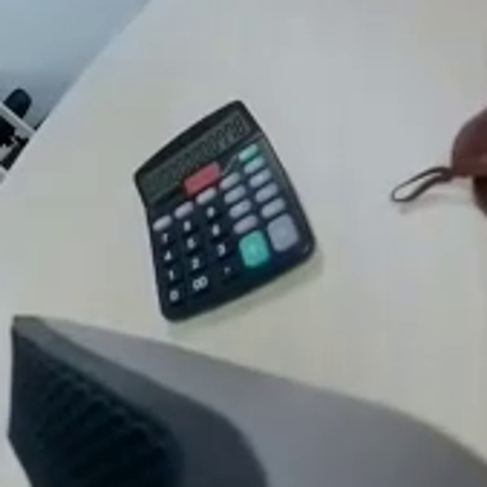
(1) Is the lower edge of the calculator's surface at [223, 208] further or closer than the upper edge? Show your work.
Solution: Normal (right, down, forward): [-0.44, -0.38, -0.82]
Result: closer
